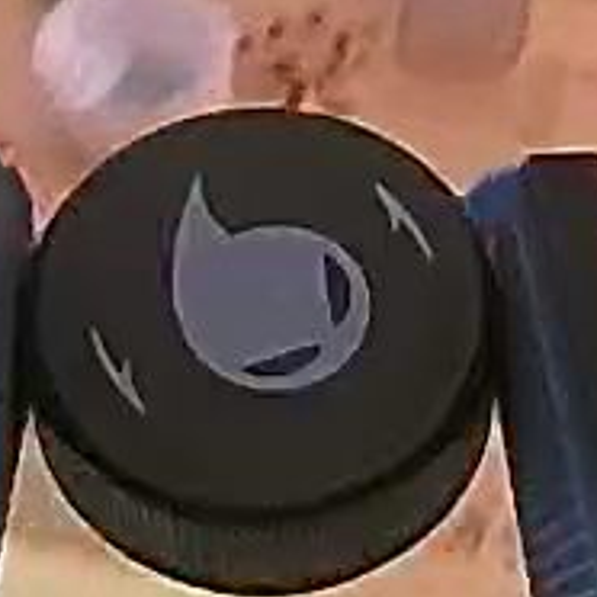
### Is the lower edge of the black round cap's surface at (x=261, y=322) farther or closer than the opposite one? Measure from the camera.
closer

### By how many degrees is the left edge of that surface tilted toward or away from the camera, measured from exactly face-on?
3° away from the camera

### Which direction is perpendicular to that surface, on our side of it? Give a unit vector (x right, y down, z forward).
(-0.03, -0.41, -0.91)

